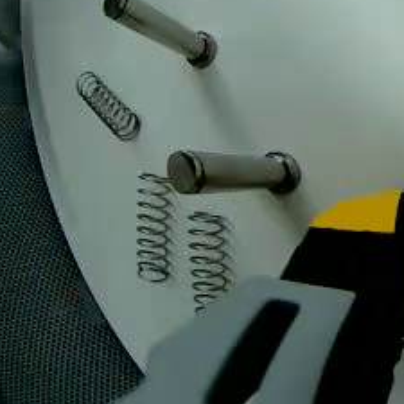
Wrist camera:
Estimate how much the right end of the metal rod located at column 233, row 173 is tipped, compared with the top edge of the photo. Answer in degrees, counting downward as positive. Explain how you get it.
Ends: right column 300, row 172; left column 167, row 170
Result: 1

